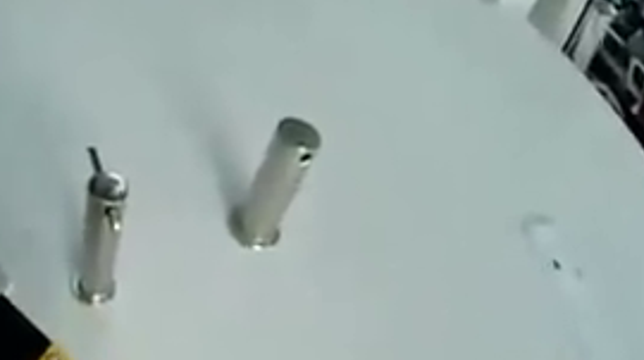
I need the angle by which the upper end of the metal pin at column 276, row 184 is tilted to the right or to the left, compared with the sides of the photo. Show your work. Ends: upper column 306, row 122; lower column 244, row 245
Result: To the right by 27°
